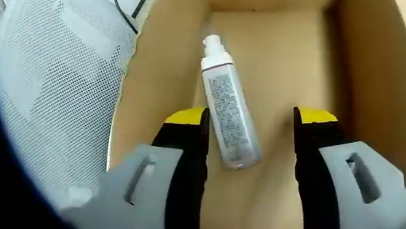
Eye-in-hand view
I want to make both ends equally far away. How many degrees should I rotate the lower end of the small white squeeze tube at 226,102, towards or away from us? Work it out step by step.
Ends: lower 245,167; upper 210,34
Axis, upper to lower (right, down, forward): (0.20, 0.98, -0.07)
Result: Turn it 7 degrees away from us
